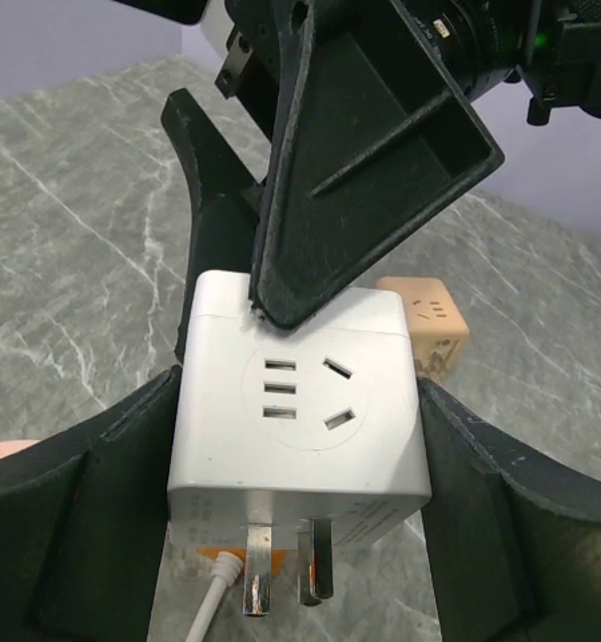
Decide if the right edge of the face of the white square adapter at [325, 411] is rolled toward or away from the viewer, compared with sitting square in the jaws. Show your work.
Normal (right, down, forward): [0.19, -0.54, -0.82]
Line between the fingertips: [1.00, 0.01, -0.05]
Result: away
